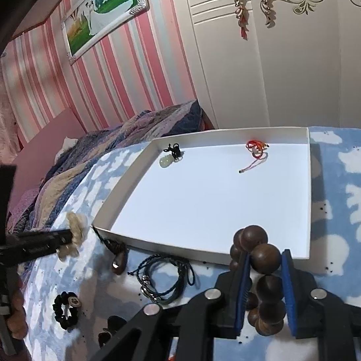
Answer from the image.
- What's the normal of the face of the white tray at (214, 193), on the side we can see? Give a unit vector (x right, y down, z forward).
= [-0.40, -0.72, -0.57]
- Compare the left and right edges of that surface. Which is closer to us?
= Right
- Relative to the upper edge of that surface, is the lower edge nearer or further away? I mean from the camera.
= Nearer
